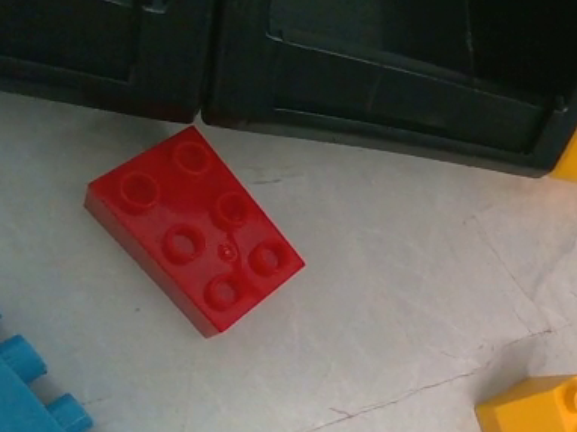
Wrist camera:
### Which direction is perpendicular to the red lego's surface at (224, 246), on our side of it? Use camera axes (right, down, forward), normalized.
[0.31, -0.23, -0.92]

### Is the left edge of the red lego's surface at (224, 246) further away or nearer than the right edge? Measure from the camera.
Nearer

